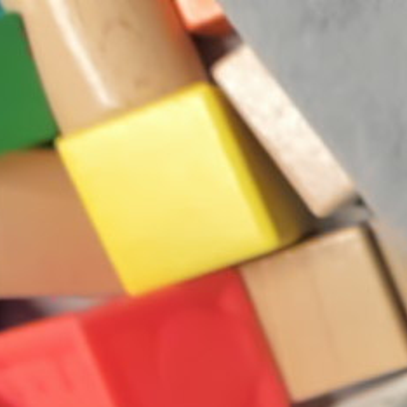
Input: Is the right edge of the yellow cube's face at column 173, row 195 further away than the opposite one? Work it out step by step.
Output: Normal (right, down, forward): (-0.36, 0.05, -0.93)
Result: no
